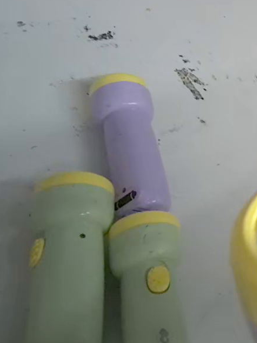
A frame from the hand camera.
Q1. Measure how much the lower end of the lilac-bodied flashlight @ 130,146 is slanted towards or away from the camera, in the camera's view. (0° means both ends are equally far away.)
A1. Towards by 36 degrees

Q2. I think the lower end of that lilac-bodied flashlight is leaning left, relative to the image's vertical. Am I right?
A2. No

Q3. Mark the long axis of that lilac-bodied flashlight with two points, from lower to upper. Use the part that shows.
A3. 148,216 and 112,74

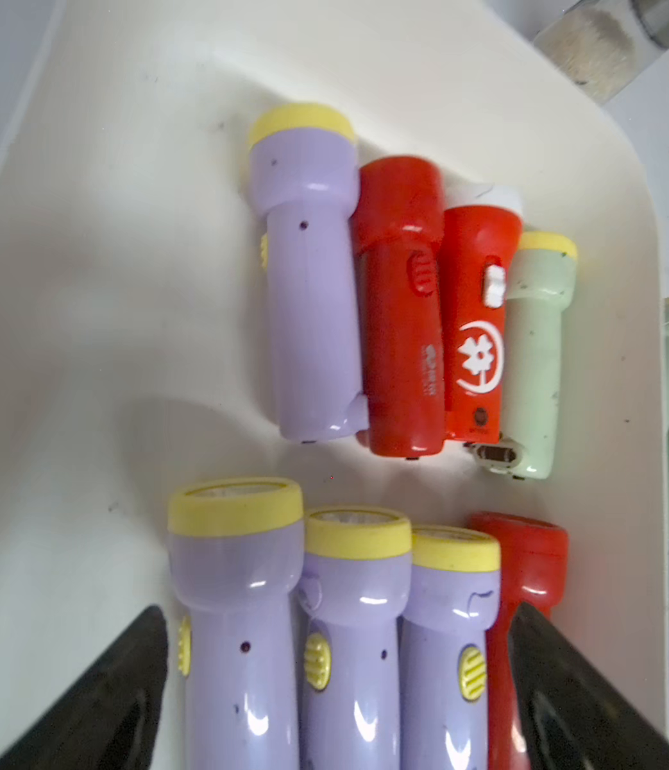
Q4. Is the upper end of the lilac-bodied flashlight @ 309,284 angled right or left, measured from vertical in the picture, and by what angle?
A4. Left by 2 degrees

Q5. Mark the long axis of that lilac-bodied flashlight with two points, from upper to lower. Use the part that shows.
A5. 302,103 and 316,441

